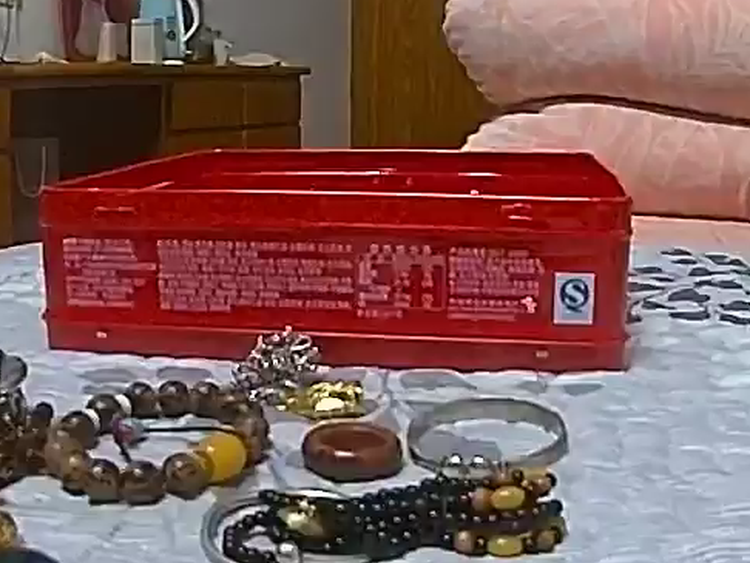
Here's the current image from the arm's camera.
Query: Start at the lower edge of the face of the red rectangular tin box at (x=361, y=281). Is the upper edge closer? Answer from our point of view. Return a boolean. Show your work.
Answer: Normal (right, down, forward): [-0.16, 0.19, -0.97]
Result: true
